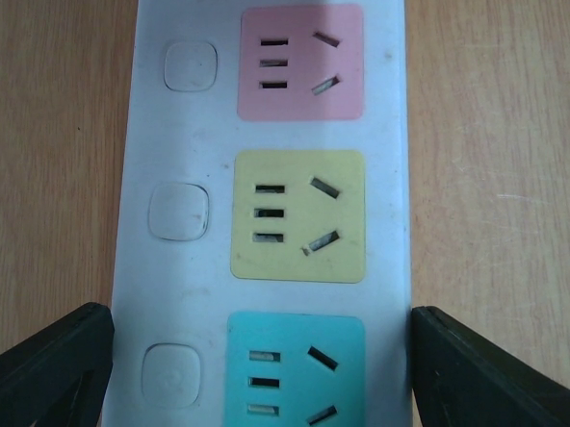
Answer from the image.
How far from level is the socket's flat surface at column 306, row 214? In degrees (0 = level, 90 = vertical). 1 degree
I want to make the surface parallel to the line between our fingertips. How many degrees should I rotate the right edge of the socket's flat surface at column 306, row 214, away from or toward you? turn it away from me by 5 degrees
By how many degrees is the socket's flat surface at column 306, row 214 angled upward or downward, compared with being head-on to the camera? upward by 5 degrees
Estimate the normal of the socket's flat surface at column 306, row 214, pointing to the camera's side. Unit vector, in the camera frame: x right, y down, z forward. [-0.03, -0.09, -1.00]
